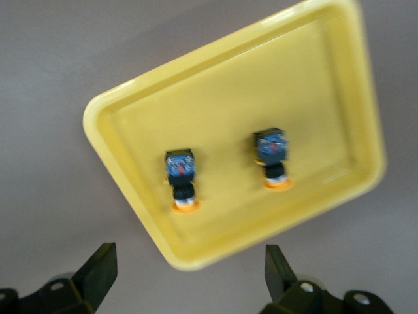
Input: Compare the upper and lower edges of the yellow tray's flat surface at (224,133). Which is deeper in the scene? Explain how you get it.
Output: Normal (right, down, forward): (0.14, 0.32, -0.94)
Result: Lower.
